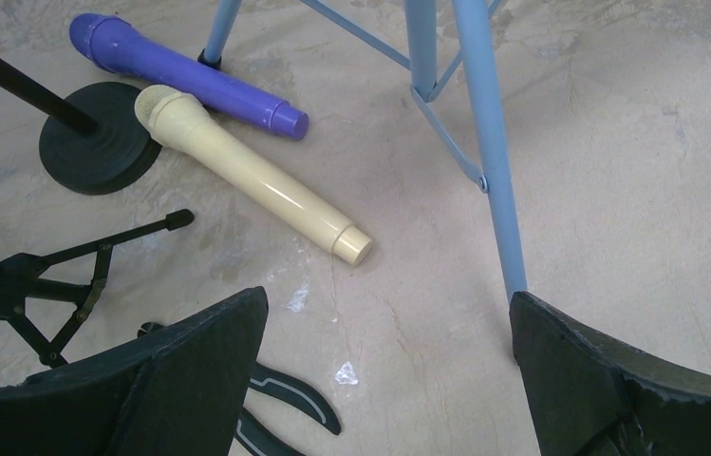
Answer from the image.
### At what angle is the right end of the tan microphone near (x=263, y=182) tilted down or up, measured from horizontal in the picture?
36 degrees down

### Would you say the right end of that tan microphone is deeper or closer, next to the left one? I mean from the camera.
Closer

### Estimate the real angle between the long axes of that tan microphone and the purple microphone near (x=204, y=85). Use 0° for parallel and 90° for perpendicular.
10 degrees

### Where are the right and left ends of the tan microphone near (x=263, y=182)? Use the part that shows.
(x=366, y=255) and (x=139, y=93)

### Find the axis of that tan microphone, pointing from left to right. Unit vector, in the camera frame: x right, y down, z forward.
[0.79, 0.56, -0.25]

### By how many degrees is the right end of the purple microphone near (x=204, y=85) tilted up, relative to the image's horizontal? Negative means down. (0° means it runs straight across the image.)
-24

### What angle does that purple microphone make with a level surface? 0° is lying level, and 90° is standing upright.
4 degrees

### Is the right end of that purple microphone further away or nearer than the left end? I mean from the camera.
Nearer

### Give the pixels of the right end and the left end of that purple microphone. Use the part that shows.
(x=306, y=130) and (x=70, y=25)

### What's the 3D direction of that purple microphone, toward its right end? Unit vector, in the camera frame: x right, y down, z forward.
[0.88, 0.42, -0.22]

